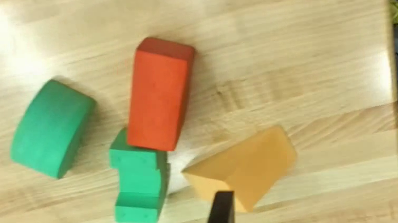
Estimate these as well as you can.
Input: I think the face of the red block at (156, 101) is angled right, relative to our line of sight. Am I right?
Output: no
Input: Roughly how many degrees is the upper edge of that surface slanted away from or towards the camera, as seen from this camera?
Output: towards the camera by 22 degrees
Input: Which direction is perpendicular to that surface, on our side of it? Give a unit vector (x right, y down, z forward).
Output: (-0.20, 0.38, -0.90)
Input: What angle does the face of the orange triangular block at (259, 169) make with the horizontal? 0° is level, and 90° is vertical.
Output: 45 degrees
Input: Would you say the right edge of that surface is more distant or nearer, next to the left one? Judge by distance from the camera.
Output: more distant
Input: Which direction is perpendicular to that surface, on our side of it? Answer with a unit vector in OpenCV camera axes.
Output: (0.49, -0.07, -0.87)
